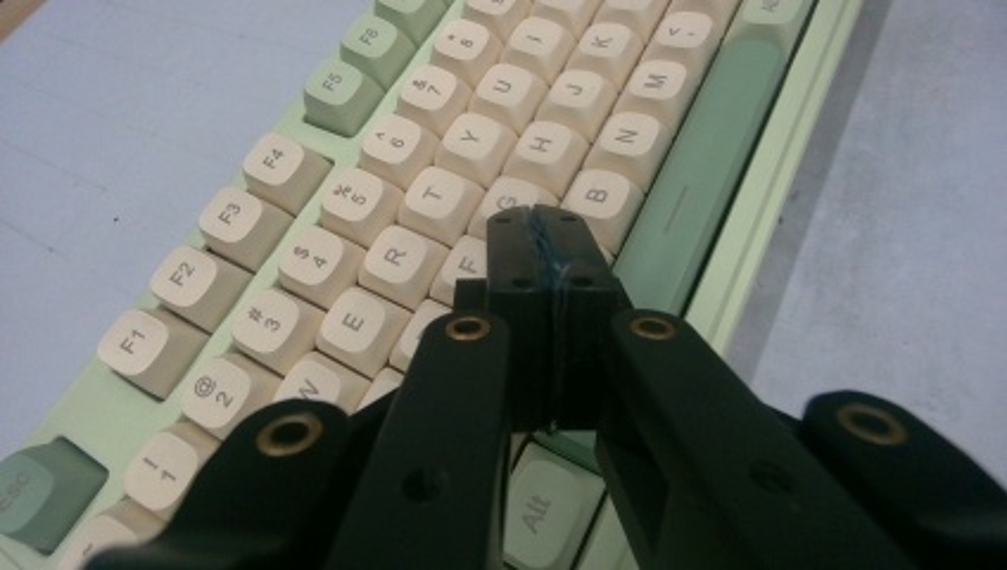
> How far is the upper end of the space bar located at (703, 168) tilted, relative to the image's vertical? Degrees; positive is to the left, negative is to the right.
-25
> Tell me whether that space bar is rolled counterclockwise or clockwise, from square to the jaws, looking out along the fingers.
Clockwise
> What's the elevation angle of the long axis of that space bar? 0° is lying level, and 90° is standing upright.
0 degrees
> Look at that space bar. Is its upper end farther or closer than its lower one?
Farther
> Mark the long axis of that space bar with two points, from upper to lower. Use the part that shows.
(781, 1) and (638, 306)
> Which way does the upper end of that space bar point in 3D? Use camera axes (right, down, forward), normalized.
(0.47, -0.83, 0.29)
